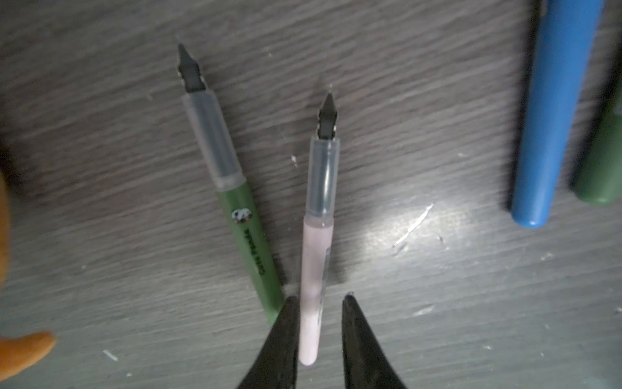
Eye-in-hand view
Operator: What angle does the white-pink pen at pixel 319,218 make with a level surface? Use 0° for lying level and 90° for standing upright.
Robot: 2°
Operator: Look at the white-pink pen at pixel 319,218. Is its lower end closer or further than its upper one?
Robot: further
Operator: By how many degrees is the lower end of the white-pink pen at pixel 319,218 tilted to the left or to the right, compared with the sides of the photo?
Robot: to the left by 5°
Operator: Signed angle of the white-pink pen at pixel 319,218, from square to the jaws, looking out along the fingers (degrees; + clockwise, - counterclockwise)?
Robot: 4
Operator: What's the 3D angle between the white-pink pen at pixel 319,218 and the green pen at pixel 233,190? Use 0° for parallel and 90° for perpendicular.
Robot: 18°
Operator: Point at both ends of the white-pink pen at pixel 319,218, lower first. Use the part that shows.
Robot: 307,365 and 329,92
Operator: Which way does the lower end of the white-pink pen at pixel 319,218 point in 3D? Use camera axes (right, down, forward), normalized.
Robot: (-0.07, 0.92, 0.38)
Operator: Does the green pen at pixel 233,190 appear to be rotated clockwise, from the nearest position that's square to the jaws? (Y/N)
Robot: N
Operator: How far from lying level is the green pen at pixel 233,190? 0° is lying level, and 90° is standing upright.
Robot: 1°
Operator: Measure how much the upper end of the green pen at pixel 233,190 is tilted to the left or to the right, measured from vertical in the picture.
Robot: to the left by 20°
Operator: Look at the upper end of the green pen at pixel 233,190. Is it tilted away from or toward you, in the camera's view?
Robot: toward me
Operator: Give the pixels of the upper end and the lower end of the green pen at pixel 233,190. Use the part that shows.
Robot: 179,43 and 280,318
